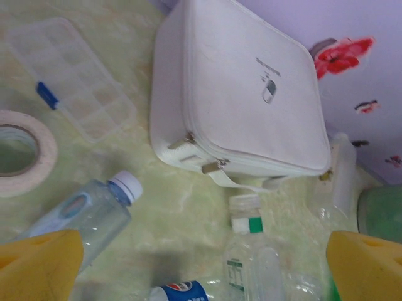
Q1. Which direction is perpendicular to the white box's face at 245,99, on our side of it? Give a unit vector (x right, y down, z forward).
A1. x=0.58, y=-0.24, z=-0.78

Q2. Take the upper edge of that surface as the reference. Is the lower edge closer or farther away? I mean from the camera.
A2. closer

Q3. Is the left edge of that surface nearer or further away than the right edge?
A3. nearer

